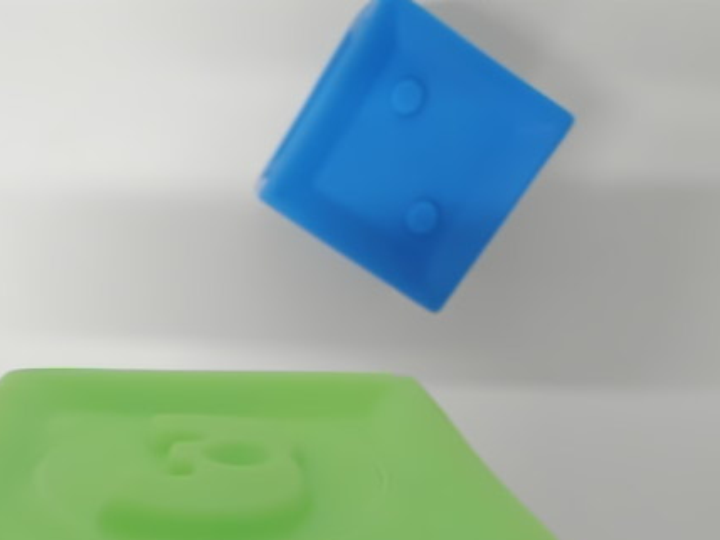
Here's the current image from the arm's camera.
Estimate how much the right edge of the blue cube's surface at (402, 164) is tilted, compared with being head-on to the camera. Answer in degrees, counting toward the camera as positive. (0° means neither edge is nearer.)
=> -9
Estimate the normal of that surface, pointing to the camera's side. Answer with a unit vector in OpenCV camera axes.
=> [0.11, 0.10, -0.99]
